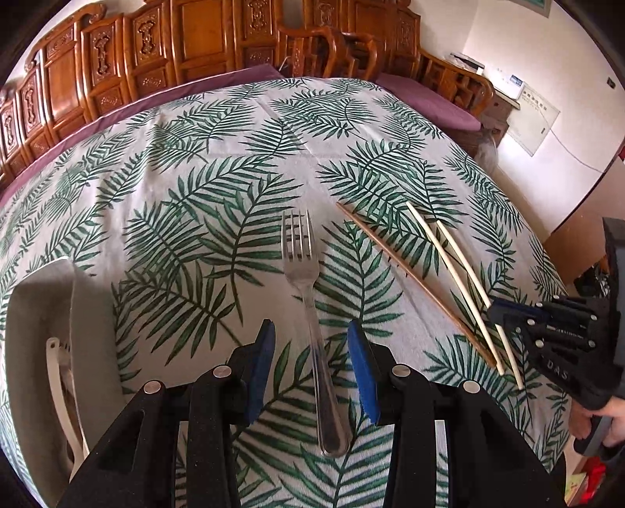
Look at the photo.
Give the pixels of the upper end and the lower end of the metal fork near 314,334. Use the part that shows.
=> 292,210 and 337,456
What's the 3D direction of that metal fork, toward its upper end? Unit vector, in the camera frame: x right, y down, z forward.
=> x=-0.17, y=-0.84, z=0.52
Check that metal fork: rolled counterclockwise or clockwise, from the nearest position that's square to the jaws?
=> Counterclockwise.
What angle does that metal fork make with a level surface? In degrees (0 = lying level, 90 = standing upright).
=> 0 degrees.
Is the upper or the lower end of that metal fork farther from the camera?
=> Upper.
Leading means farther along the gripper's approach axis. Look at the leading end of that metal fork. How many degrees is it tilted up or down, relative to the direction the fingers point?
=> Up by 46 degrees.
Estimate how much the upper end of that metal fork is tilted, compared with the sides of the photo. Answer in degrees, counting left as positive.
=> 10
